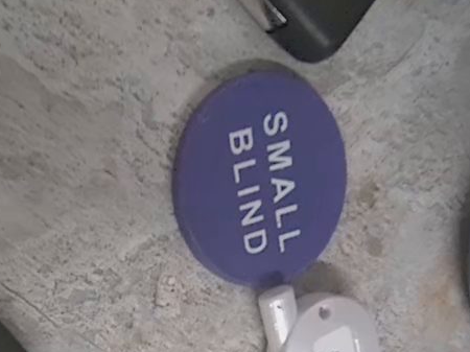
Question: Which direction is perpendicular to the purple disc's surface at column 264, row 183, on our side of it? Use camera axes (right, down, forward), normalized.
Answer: [0.49, 0.02, -0.87]

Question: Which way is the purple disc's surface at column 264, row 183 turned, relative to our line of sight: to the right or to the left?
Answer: To the right

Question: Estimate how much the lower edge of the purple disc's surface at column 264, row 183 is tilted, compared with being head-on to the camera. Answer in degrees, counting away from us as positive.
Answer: 2

